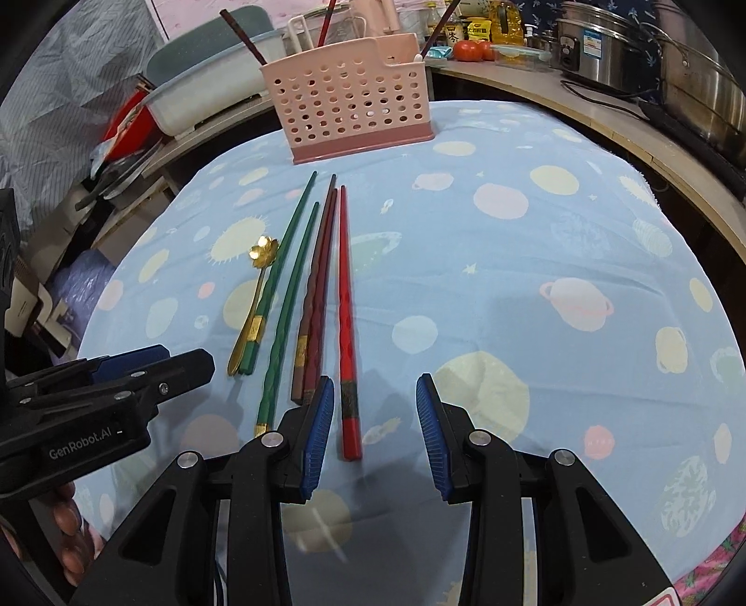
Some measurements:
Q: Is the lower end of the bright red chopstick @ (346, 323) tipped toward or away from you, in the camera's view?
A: toward
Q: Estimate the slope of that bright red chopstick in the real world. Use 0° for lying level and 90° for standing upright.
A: 1 deg
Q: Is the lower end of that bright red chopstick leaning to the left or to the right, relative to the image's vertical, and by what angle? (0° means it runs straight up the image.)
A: 2 deg right
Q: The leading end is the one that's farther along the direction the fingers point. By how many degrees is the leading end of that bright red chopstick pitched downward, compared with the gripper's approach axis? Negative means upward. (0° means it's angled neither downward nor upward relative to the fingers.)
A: -38
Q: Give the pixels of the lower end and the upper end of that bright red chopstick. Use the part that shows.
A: (353, 460) and (343, 185)
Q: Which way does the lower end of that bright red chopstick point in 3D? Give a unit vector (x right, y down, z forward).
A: (0.08, 0.77, -0.63)
